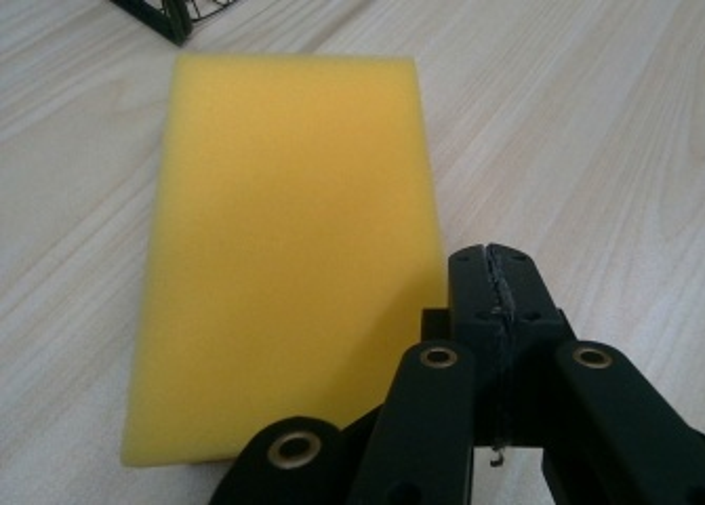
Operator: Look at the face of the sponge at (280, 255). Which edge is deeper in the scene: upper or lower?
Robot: Upper.
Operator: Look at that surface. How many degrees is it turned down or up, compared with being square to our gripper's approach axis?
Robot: 39° up.
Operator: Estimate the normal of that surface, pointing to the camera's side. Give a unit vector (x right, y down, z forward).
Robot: (-0.03, -0.36, -0.93)
